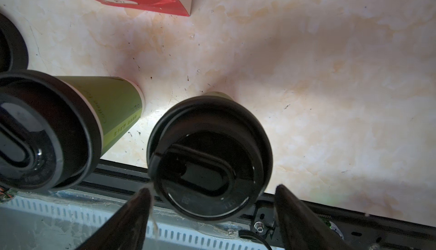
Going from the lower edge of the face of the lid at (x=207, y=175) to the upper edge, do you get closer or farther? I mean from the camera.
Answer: Closer.
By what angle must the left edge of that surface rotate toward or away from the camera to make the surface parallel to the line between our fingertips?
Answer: Turn it toward the camera by 2 degrees.
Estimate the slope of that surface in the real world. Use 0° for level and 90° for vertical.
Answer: 2 degrees.
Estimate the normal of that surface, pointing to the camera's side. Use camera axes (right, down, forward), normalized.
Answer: x=0.01, y=0.36, z=-0.93
